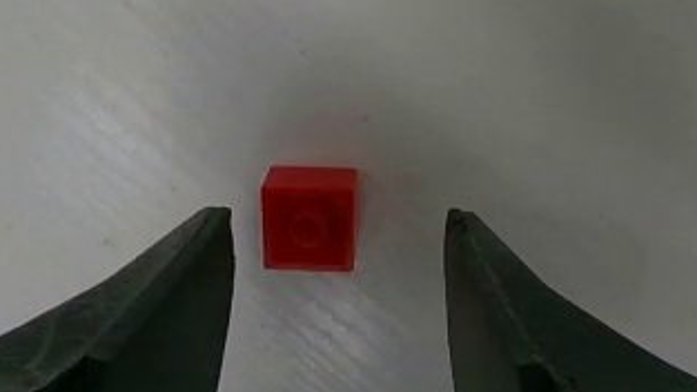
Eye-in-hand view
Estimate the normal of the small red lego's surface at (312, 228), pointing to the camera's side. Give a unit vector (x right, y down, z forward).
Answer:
(-0.16, 0.45, -0.88)
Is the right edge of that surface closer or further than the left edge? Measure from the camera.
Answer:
closer
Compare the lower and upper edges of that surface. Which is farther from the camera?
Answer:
lower
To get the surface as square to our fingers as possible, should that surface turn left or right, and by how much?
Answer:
turn it right by 9 deg
